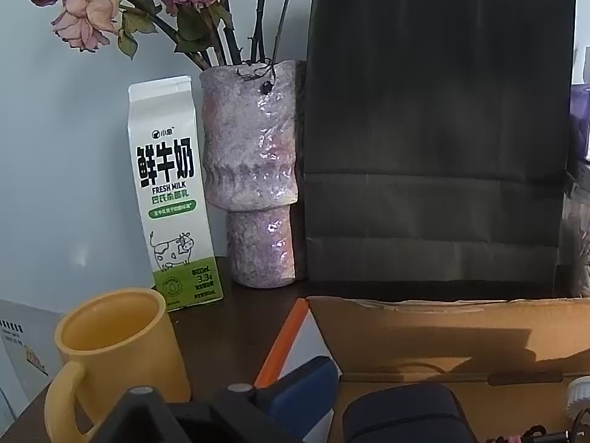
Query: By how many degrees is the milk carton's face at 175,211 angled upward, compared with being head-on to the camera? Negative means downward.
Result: -12
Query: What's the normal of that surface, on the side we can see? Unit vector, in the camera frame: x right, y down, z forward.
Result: (0.30, 0.24, -0.93)
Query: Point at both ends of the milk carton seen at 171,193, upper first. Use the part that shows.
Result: 158,79 and 196,306
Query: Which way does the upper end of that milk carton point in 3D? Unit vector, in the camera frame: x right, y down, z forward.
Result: (-0.14, -0.95, -0.27)
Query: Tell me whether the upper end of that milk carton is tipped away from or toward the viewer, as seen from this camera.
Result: Toward the viewer.
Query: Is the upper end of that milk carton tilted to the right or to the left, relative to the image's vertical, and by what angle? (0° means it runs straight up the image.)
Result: To the left by 10°.
